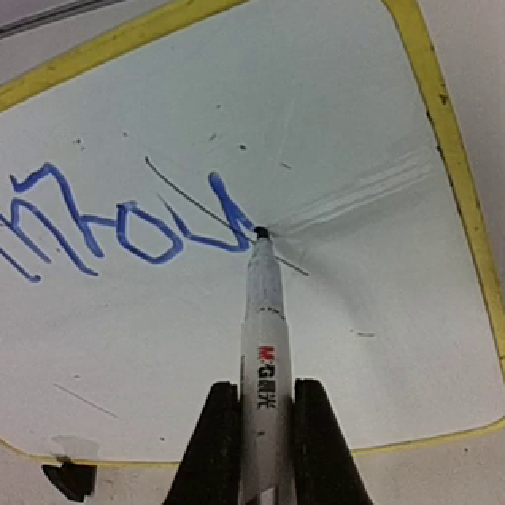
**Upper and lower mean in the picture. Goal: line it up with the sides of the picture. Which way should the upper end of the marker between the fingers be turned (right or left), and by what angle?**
Turn it right by 1°

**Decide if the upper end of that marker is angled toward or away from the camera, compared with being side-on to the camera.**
Away from the camera

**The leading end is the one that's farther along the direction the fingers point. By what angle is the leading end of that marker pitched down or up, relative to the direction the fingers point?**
Down by 8°

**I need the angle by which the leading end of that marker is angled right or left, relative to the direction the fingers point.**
Left by 1°

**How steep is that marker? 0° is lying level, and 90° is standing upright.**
29°

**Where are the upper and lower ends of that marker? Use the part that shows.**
(x=263, y=227) and (x=268, y=504)

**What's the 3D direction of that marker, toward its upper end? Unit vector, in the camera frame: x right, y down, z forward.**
[0.01, -0.52, 0.85]

